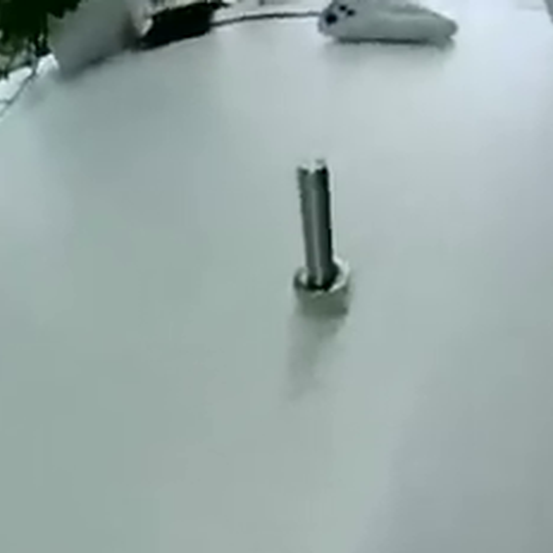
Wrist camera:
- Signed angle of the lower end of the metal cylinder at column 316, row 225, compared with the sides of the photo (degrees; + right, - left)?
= 4
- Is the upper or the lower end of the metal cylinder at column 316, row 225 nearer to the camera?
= Upper.
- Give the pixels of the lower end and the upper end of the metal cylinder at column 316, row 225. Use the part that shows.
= column 321, row 290 and column 312, row 161
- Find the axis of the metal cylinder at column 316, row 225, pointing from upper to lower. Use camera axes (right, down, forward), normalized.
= (0.13, 0.75, 0.64)
